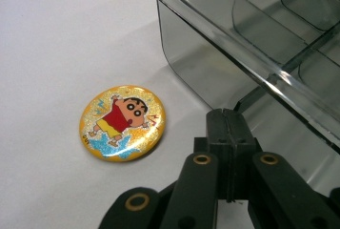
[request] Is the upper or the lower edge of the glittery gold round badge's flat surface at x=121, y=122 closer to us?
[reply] lower
